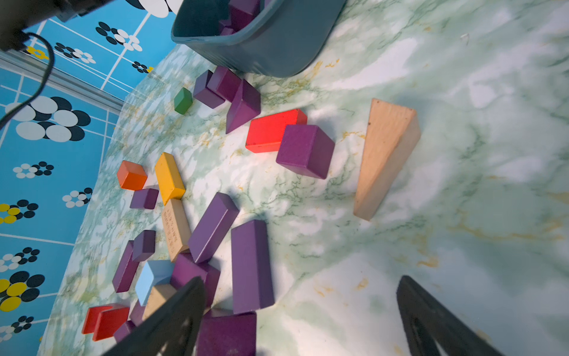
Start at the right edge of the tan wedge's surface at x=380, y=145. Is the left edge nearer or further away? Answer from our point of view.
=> further away
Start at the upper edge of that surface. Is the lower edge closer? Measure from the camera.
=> yes
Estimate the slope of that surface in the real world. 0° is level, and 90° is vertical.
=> 1 degree
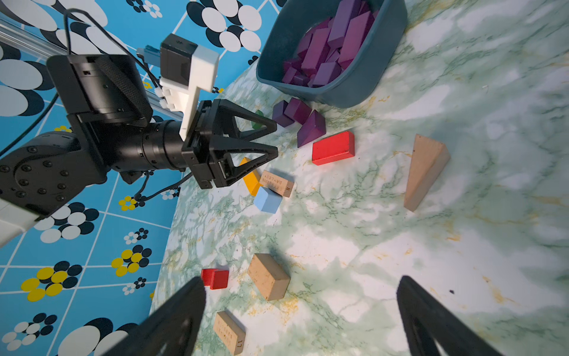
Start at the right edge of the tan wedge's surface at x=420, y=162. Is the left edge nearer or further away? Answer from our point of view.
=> further away
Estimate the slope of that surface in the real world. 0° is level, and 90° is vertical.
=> 1 degree
